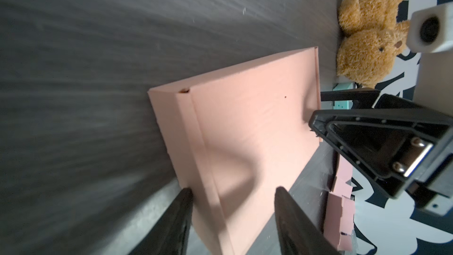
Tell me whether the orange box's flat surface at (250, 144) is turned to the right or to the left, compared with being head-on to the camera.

right

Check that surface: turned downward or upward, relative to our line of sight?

down

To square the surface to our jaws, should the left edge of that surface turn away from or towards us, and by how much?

turn it away from us by 42 deg

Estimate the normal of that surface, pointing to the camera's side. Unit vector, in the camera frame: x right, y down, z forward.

[0.66, 0.14, -0.74]

